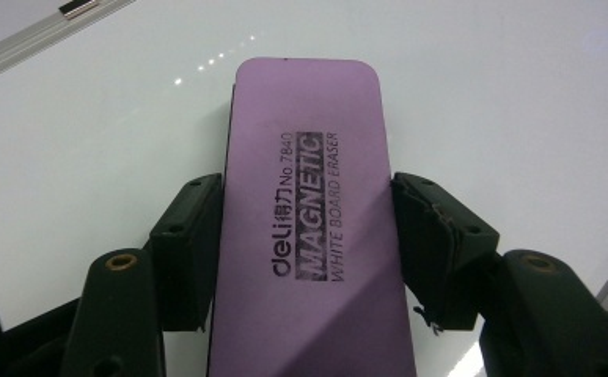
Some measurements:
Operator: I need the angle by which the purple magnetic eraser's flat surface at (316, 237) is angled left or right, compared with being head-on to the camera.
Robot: right by 7°
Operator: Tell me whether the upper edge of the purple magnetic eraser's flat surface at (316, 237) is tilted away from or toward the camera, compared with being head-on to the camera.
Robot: away from the camera
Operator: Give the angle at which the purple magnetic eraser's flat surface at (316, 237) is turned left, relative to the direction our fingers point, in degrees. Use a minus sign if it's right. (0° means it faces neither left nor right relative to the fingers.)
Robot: -1
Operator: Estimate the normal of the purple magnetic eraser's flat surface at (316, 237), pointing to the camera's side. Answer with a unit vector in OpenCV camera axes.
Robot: x=0.09, y=-0.41, z=-0.91
